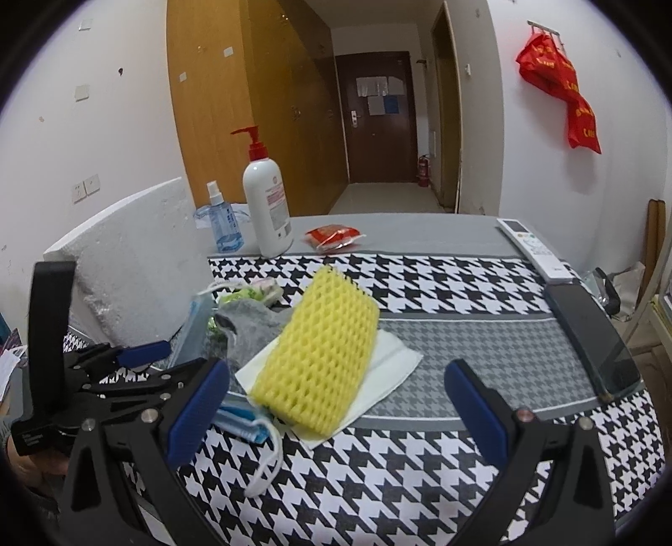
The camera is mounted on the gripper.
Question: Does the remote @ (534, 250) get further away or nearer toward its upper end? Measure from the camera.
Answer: further away

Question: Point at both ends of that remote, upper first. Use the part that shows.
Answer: (499, 215) and (566, 288)

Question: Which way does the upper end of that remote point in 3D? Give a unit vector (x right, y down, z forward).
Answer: [0.12, -0.55, 0.82]

